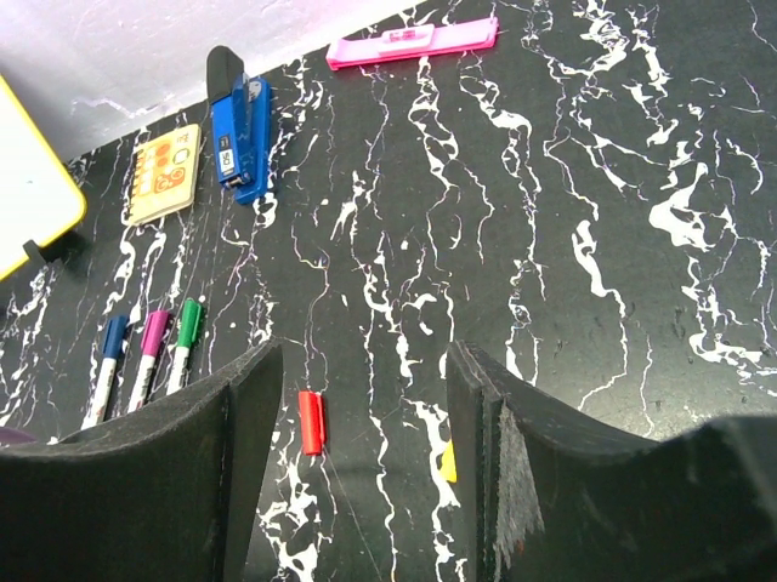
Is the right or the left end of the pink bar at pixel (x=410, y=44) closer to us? The right end.
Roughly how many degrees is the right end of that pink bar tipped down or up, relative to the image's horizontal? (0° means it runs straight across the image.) 8 deg up.
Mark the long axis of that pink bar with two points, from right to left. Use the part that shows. (x=497, y=31) and (x=326, y=56)
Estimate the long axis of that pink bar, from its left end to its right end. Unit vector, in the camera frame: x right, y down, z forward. [0.91, 0.07, -0.41]
